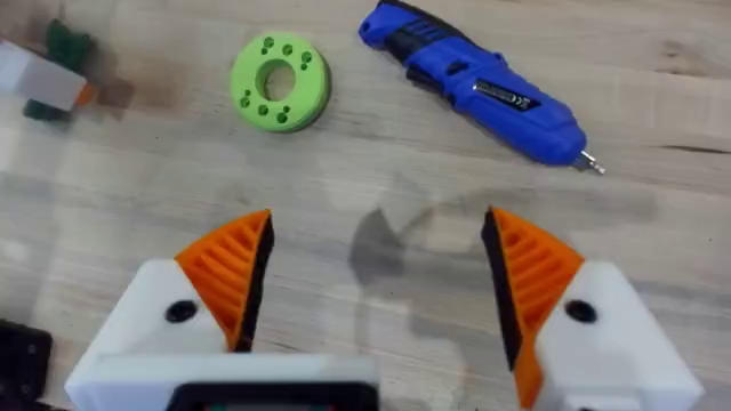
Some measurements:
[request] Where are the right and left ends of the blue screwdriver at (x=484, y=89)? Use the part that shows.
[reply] (x=601, y=175) and (x=372, y=5)
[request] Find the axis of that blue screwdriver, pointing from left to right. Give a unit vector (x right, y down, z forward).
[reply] (0.74, 0.65, -0.20)
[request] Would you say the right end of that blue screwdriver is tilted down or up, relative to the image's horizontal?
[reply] Down.
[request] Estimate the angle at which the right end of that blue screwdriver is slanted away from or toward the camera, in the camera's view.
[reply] 10 degrees toward.
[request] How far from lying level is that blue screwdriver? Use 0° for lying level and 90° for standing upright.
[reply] 4 degrees.
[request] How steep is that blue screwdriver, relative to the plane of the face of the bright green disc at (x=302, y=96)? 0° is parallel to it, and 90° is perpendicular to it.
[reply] 4 degrees.
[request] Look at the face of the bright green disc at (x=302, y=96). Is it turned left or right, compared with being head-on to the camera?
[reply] Left.
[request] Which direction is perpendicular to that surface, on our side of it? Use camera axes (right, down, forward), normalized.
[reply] (-0.17, -0.01, -0.98)
